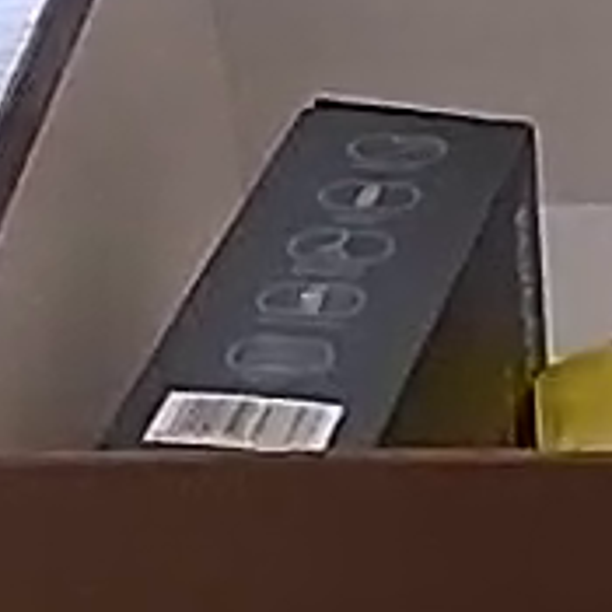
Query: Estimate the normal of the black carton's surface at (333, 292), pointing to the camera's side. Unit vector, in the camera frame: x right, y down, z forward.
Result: [-0.11, -0.82, -0.56]
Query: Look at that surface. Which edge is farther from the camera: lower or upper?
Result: the upper edge
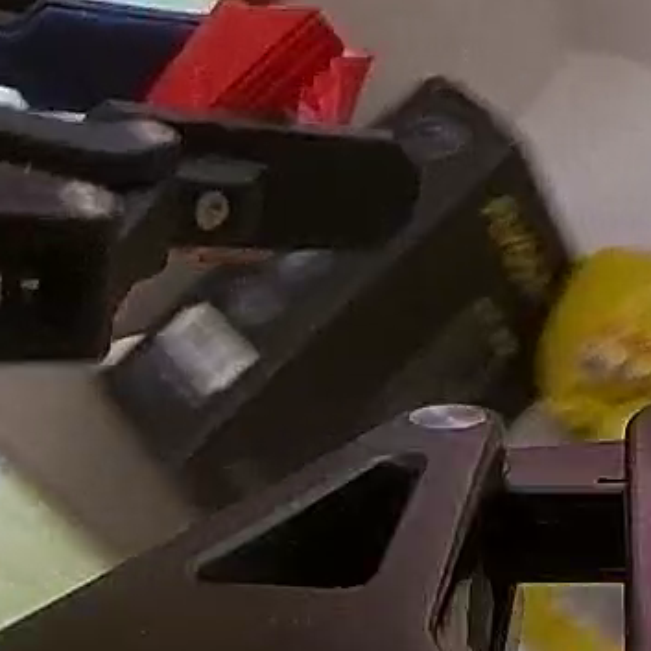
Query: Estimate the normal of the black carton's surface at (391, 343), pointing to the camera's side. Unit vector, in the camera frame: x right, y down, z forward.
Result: [0.52, 0.44, -0.73]
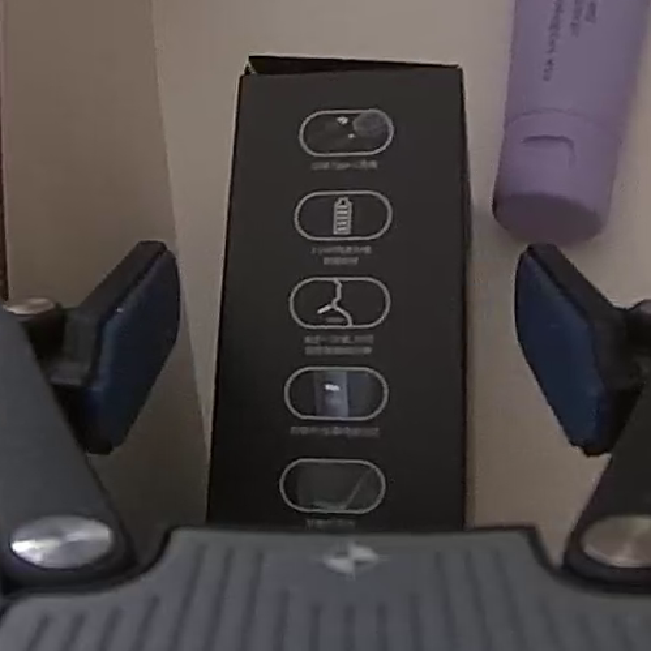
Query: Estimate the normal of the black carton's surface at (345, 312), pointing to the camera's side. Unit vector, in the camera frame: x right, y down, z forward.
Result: [-0.15, -0.21, -0.97]
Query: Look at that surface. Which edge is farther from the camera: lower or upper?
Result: the upper edge
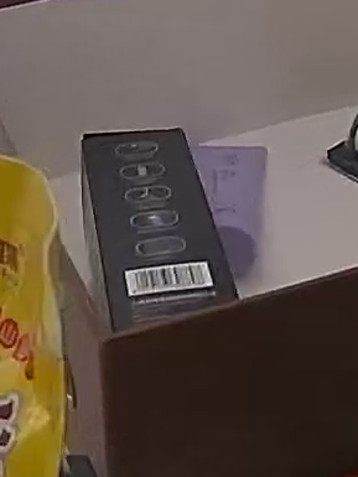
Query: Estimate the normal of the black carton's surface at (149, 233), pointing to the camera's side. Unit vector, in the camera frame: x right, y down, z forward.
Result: [0.00, -0.79, -0.62]
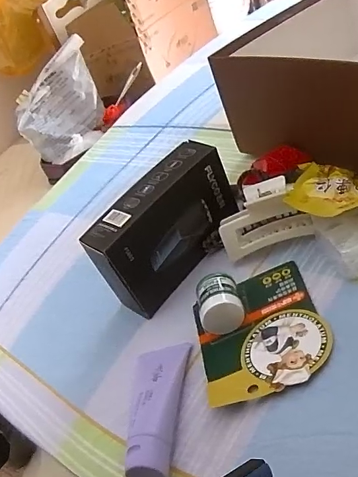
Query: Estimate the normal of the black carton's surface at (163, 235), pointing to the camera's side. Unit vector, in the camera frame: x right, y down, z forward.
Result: [0.61, 0.23, -0.75]
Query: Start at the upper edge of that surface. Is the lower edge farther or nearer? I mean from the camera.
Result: farther
